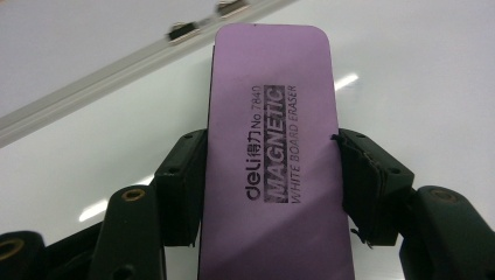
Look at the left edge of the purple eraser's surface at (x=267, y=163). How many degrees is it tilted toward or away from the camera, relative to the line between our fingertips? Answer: 1 degree toward
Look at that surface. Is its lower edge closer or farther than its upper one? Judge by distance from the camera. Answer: closer
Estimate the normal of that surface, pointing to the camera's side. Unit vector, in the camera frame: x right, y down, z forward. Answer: (0.02, -0.32, -0.95)
